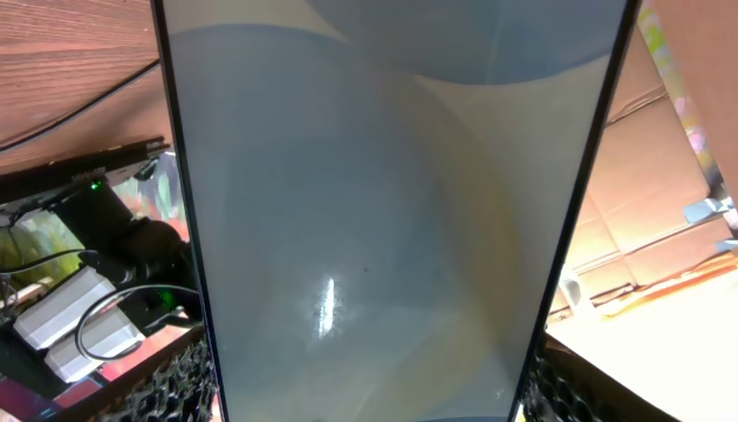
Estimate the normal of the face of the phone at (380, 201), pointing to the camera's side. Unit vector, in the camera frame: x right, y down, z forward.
x=-0.03, y=0.36, z=-0.93
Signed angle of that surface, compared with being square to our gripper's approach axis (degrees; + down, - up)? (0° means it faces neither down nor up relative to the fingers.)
-5
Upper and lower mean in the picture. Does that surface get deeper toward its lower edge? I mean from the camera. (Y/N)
Y
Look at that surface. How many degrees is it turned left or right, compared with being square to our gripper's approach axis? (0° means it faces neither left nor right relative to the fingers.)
1 degree left.
